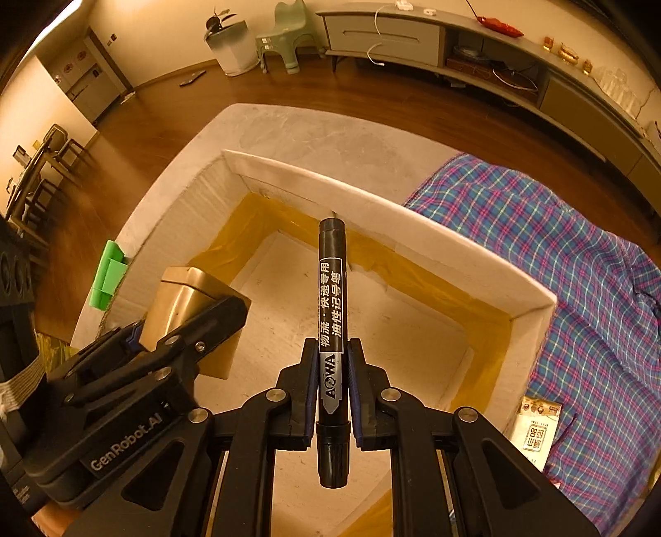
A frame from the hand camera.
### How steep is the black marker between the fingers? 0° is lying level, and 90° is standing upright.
6 deg

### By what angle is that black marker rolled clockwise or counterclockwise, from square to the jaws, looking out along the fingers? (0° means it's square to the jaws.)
0 deg

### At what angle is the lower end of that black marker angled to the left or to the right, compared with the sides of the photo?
0 deg

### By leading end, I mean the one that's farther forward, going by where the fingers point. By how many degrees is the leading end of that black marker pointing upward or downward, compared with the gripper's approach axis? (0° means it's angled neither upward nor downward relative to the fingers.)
upward by 61 deg

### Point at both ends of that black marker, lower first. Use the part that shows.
(333, 488) and (331, 218)

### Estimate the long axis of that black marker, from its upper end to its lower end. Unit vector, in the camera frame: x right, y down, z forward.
(0.01, 0.96, -0.28)

